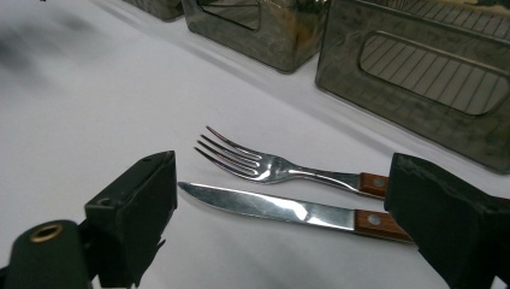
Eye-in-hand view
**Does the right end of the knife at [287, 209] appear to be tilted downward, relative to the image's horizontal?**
yes

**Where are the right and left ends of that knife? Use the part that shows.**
[412, 232] and [177, 189]

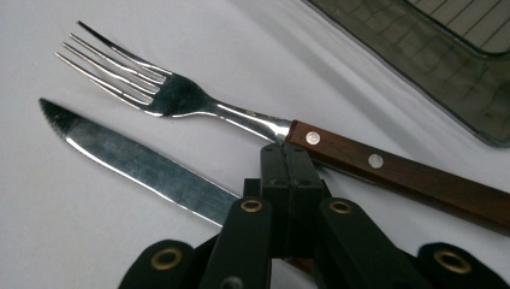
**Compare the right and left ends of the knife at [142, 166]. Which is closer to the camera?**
right

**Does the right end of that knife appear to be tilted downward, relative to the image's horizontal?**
yes

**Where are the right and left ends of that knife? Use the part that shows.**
[230, 212] and [32, 108]

